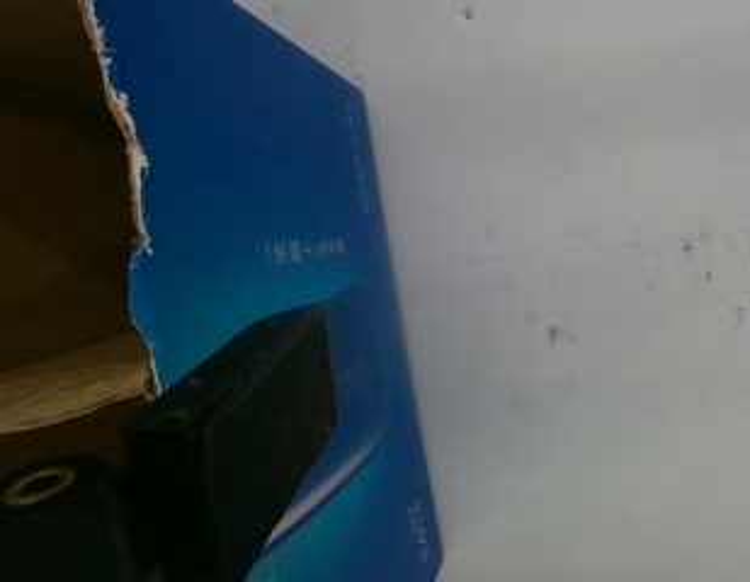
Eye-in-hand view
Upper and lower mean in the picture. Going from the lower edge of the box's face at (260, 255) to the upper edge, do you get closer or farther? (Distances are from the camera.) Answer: farther
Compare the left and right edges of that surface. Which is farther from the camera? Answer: the right edge
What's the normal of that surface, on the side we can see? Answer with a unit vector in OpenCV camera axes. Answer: x=0.93, y=-0.12, z=-0.34
